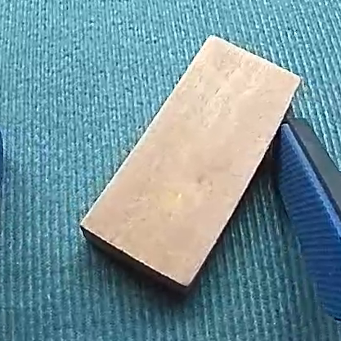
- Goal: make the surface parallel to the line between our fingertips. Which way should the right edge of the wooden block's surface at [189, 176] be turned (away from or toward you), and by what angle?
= Turn it 3° away from me
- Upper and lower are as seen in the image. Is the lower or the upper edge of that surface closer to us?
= The lower edge
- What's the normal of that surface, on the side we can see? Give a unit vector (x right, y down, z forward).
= [0.02, -0.31, -0.95]
